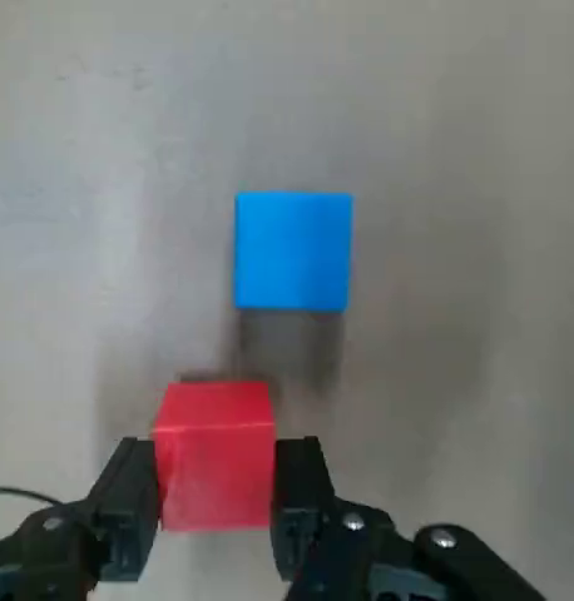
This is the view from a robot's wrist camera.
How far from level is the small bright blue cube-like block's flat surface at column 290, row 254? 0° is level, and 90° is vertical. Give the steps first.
Normal (right, down, forward): [0.07, 0.13, -0.99]
Up: [0.07, 0.12, -0.99]
Result: 1 deg
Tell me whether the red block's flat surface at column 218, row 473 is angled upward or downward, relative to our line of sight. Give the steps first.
Normal (right, down, forward): [0.08, 0.18, -0.98]
Result: down
